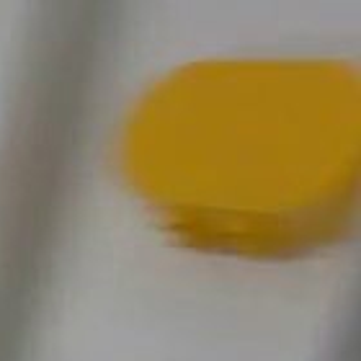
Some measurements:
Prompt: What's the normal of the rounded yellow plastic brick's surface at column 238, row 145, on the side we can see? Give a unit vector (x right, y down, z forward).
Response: [-0.24, -0.34, -0.91]

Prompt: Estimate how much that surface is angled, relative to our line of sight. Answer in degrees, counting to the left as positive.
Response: 13

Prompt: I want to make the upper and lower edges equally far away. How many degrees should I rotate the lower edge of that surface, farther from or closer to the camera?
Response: turn it 22° farther from the camera

